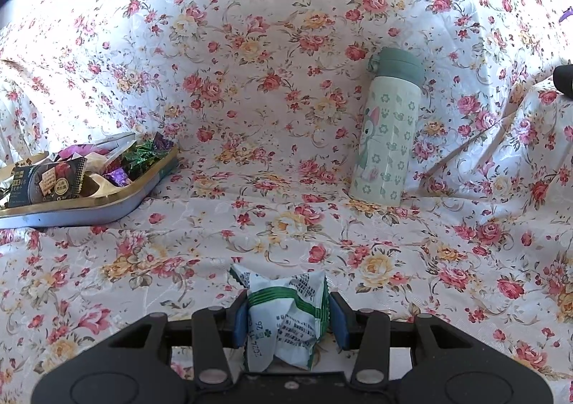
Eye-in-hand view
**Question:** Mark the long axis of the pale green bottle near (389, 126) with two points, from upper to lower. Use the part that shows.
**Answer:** (403, 49) and (370, 203)

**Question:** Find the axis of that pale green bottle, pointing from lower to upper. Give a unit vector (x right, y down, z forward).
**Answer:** [0.18, -0.95, -0.24]

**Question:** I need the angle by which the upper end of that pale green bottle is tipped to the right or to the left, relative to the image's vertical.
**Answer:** 12 degrees right.

